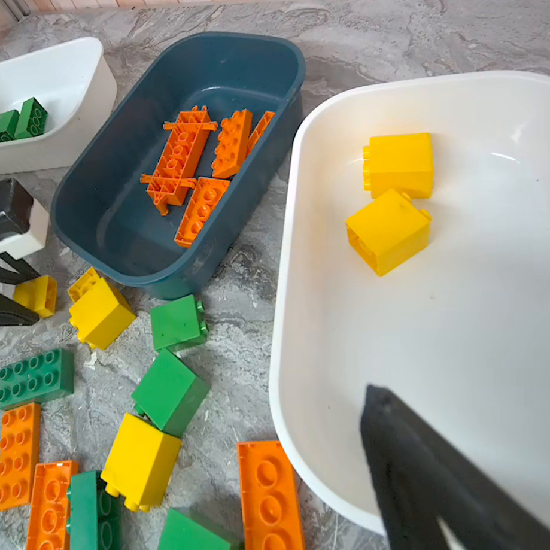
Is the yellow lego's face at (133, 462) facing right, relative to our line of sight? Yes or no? no
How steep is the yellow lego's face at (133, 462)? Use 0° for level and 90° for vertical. 0°
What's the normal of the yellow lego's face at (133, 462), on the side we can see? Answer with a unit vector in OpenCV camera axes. x=-0.20, y=-0.39, z=-0.90
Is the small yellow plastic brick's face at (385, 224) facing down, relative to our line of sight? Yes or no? no
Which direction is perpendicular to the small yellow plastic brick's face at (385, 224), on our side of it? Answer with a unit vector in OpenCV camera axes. x=-0.20, y=-0.39, z=-0.90
